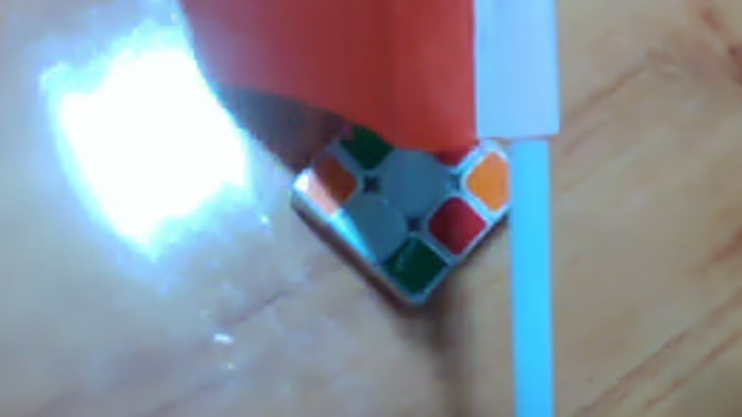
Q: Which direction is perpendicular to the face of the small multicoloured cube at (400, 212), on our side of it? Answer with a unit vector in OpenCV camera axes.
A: [0.10, -0.09, -0.99]
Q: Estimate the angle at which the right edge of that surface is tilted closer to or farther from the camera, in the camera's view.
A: 7 deg farther from the camera.
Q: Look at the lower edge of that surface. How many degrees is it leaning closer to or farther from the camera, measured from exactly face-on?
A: 5 deg closer to the camera.
